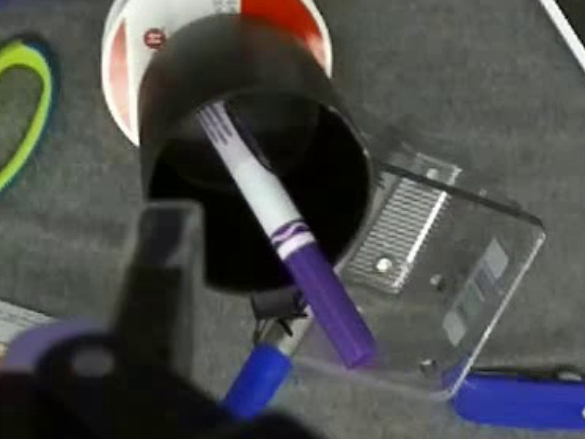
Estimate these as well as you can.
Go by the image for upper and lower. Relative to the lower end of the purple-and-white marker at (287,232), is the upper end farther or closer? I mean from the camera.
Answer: farther
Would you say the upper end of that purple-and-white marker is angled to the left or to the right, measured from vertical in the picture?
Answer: left
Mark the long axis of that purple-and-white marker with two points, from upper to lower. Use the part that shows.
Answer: (208,104) and (367,363)
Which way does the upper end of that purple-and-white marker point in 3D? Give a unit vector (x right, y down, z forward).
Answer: [-0.50, -0.80, 0.33]
